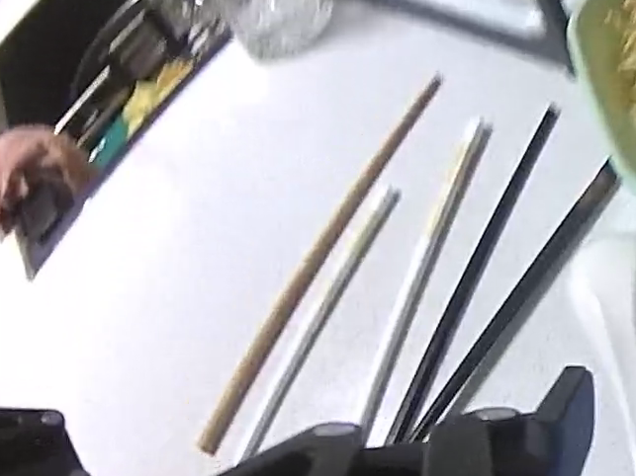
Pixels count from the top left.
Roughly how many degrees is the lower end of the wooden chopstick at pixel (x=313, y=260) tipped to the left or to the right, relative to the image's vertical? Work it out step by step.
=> Ends: lower (x=203, y=451); upper (x=439, y=77)
Result: 32° to the left
